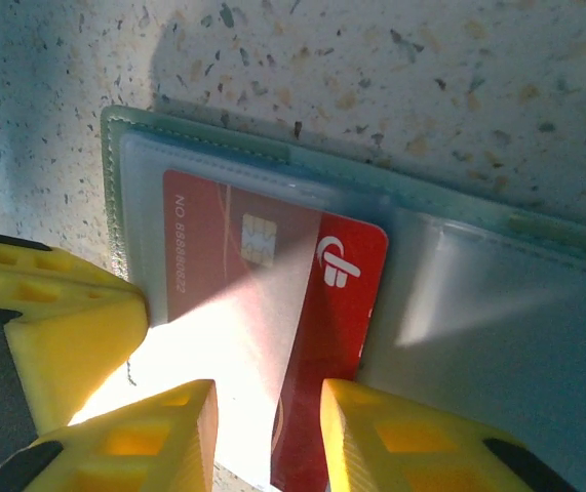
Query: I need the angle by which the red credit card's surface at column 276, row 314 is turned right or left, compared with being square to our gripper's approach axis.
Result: 35° left
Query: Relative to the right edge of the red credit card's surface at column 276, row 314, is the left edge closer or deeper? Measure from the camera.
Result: deeper
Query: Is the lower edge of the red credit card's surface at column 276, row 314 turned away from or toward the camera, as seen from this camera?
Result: away
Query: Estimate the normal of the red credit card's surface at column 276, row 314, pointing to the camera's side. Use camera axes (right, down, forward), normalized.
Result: (-0.53, 0.30, -0.80)
